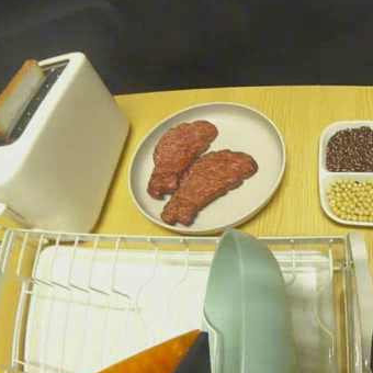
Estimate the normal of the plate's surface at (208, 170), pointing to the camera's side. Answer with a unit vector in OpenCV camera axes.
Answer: (-0.27, -0.55, -0.79)
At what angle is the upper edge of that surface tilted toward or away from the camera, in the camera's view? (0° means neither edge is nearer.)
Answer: Away from the camera by 37 degrees.
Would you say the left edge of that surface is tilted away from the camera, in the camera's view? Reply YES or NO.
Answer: YES
